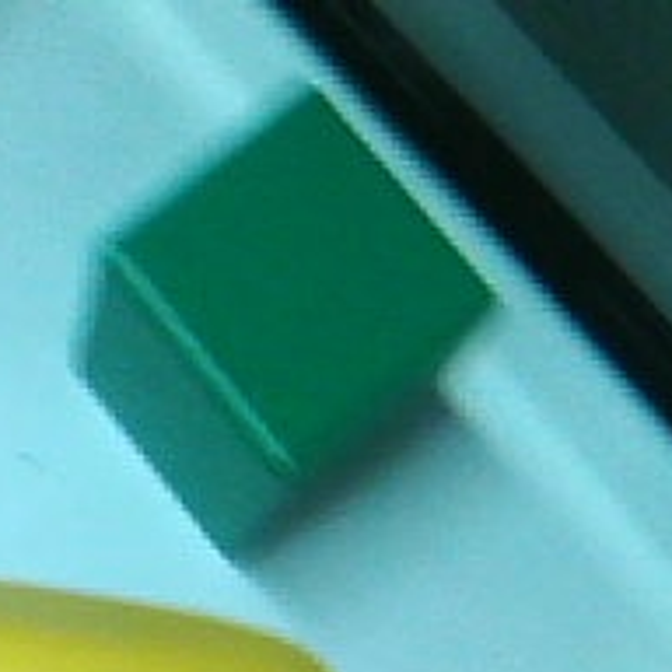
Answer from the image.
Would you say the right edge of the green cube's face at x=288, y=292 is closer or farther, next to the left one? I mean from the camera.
farther
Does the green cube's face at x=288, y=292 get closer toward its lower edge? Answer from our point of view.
yes
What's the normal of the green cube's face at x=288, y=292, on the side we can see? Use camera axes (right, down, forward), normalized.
[0.18, -0.36, -0.92]
